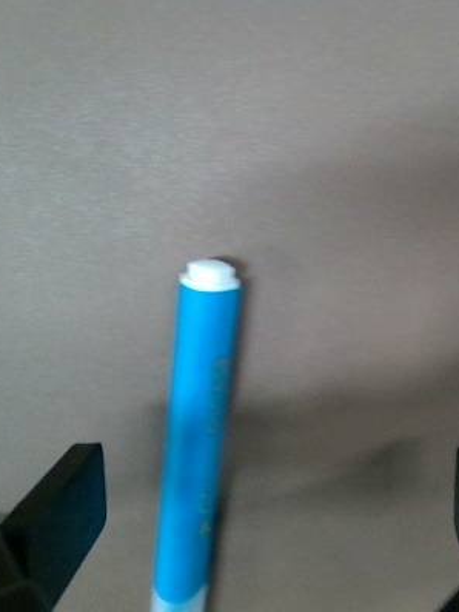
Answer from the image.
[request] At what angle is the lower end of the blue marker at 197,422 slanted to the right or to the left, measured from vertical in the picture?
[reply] 5° to the left
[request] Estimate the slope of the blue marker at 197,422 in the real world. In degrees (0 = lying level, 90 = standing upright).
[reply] 1°
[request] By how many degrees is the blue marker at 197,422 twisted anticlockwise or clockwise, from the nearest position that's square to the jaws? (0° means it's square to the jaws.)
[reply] 8° clockwise
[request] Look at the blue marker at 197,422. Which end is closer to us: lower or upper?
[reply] the upper end
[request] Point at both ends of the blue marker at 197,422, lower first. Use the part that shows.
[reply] 180,611 and 211,259
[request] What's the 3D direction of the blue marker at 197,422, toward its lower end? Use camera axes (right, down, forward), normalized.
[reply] [-0.09, 0.96, 0.28]
